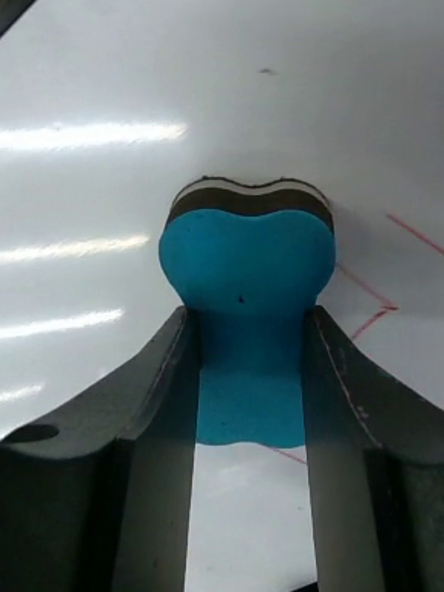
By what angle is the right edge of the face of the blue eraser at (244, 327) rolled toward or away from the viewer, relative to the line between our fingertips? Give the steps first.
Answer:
Normal (right, down, forward): x=-0.09, y=0.55, z=-0.83
Line between the fingertips: x=1.00, y=0.00, z=-0.06
Result: 2 degrees toward the viewer
